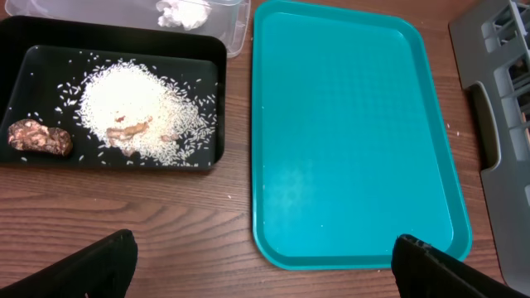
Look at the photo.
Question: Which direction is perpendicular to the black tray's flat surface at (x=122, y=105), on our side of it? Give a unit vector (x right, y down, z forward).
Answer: (0.19, -0.33, -0.93)

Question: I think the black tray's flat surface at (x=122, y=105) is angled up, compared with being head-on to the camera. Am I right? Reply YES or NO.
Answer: YES

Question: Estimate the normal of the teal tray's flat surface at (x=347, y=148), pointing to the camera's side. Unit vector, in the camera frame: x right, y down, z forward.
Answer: (0.18, -0.33, -0.93)

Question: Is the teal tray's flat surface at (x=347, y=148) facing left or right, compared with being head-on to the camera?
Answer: right

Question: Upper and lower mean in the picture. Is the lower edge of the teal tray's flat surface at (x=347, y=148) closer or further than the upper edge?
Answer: closer

